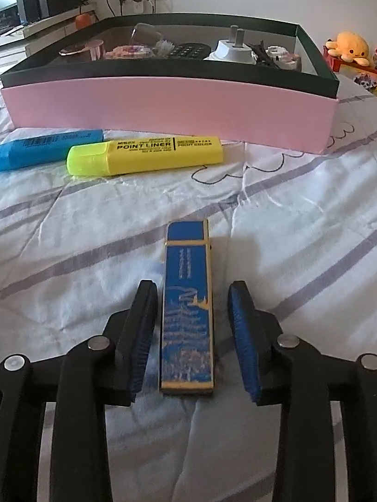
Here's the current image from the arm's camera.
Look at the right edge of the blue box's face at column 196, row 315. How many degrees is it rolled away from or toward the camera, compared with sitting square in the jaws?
0 degrees.

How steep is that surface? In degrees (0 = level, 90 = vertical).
3 degrees.

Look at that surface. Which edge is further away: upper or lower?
Upper.

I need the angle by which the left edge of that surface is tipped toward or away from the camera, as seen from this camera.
1 degree toward.

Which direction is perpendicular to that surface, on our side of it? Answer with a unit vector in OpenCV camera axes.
(0.00, -0.54, -0.84)

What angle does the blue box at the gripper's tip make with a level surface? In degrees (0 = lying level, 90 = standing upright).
2 degrees.

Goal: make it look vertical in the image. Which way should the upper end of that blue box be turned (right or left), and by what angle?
Turn it 1 degree right.

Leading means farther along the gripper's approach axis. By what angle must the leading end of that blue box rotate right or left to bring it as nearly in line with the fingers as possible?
Turn it 2 degrees right.

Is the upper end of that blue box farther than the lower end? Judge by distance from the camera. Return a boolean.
True

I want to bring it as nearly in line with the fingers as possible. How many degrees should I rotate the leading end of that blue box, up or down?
Turn it 36 degrees down.

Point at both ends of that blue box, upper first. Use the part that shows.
column 186, row 221 and column 189, row 394

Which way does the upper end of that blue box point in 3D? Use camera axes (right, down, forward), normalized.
(-0.02, -0.84, 0.54)

